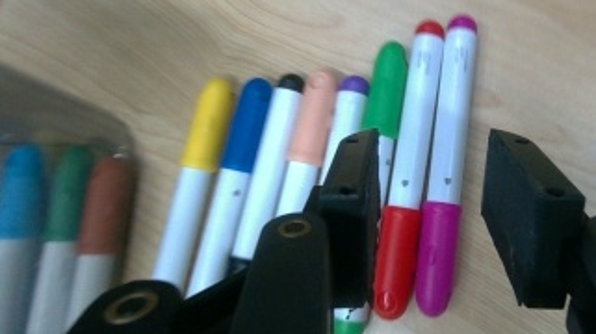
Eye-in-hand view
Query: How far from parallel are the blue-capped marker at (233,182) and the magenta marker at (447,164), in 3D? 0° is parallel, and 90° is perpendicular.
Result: 6°
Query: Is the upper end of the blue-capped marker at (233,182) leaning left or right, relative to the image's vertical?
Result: Right
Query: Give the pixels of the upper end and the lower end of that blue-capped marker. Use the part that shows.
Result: (262,79) and (202,295)
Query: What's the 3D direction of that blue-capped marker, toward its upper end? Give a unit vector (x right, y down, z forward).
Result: x=0.24, y=-0.97, z=0.04
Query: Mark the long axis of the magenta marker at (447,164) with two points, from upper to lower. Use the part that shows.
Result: (462,15) and (432,316)
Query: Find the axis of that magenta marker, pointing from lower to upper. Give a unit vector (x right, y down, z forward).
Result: x=0.16, y=-0.98, z=0.10
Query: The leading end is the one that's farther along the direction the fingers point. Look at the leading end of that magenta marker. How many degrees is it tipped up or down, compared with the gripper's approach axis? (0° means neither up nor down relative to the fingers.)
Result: 61° up
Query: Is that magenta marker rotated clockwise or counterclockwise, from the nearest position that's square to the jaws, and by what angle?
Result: 8° clockwise
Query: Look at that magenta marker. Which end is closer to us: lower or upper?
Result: Lower
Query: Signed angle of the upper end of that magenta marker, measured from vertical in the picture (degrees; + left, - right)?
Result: -6
